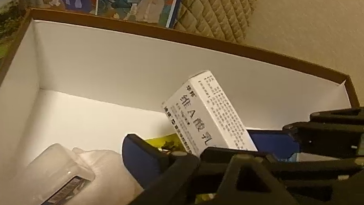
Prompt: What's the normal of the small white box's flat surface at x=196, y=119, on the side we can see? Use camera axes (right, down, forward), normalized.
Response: (-0.65, 0.22, -0.73)

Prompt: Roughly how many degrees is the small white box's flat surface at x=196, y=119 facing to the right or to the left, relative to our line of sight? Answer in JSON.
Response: {"direction": "left", "degrees": 40}

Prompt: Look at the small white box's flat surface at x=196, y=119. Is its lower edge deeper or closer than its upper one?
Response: deeper

